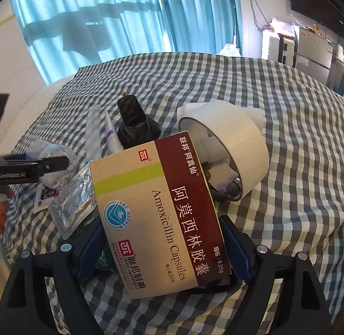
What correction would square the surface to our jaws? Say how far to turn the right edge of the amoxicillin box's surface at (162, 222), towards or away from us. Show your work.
Normal (right, down, forward): [-0.02, -0.23, -0.97]
Line between the fingertips: [1.00, 0.00, 0.05]
Result: Turn it away from us by 4 deg.
